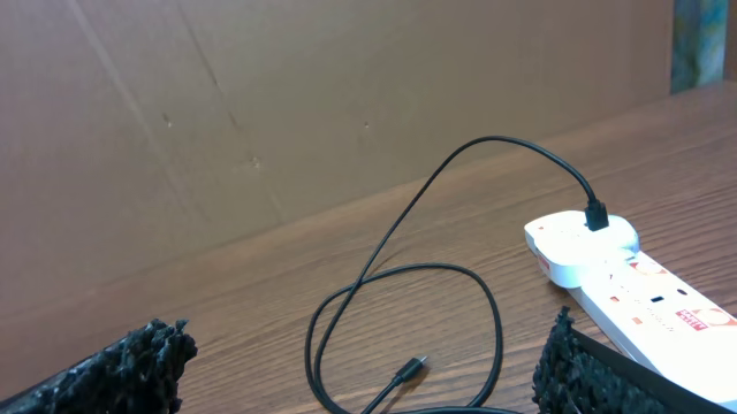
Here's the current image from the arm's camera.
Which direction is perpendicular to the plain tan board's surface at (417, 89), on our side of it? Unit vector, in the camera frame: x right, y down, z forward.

[0.03, 0.42, -0.91]

